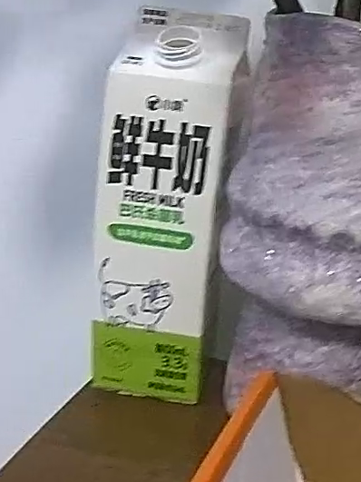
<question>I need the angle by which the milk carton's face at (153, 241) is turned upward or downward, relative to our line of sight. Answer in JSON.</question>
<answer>{"direction": "down", "degrees": 18}</answer>
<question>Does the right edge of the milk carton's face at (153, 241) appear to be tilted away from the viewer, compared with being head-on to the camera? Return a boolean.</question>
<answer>false</answer>
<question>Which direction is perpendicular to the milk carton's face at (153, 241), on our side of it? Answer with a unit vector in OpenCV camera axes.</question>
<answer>(-0.23, 0.29, -0.93)</answer>
